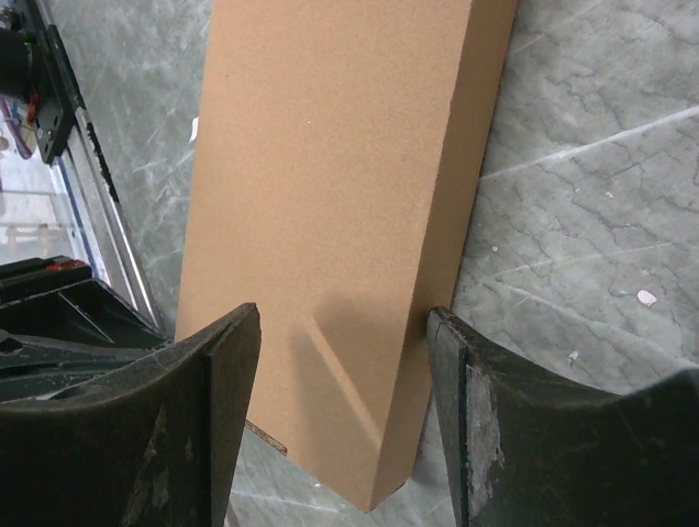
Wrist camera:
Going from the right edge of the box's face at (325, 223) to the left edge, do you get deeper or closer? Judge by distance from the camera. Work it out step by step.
Normal (right, down, forward): (-0.61, 0.05, -0.79)
Result: deeper
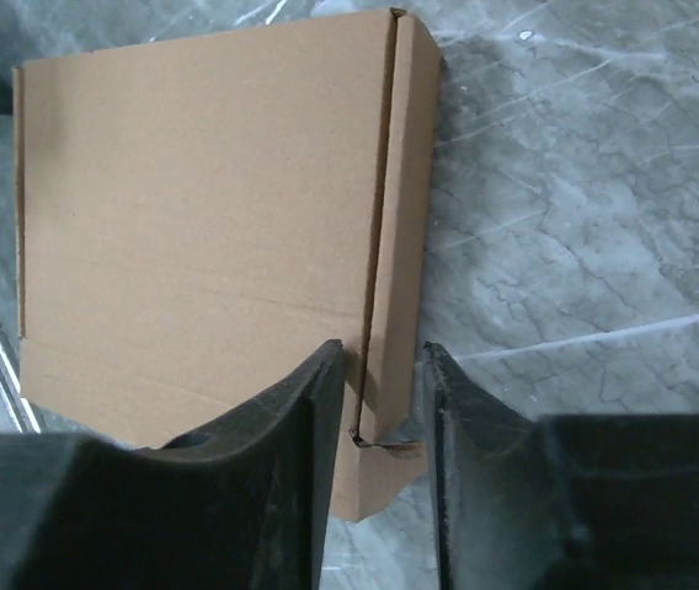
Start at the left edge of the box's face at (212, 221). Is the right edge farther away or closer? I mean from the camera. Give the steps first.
Normal (right, down, forward): (-0.52, 0.06, -0.85)
Result: closer
